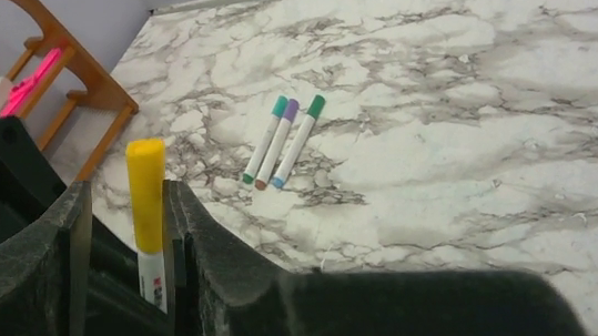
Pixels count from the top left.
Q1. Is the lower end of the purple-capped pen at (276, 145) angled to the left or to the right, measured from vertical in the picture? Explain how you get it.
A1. Ends: lower (257, 189); upper (295, 100)
Result: to the left

